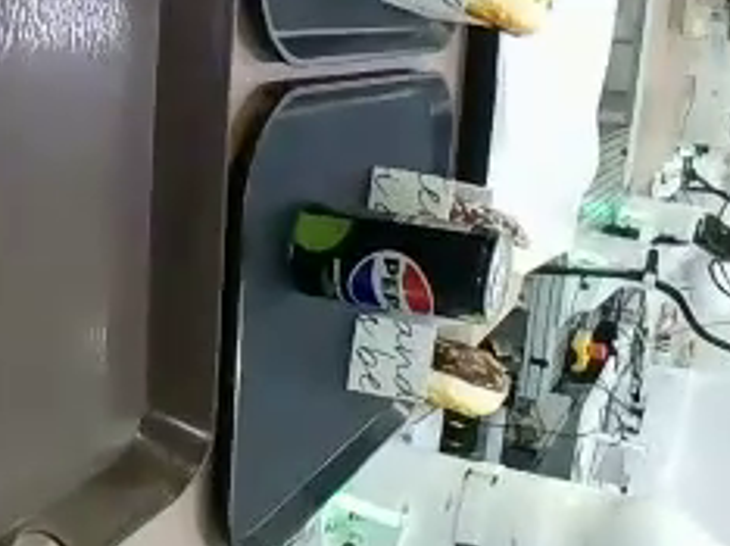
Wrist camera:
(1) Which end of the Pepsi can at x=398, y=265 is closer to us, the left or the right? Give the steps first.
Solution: Ends: left x=289, y=246; right x=507, y=285
Axis, right to left (right, down, forward): [-0.87, -0.16, 0.47]
Result: right
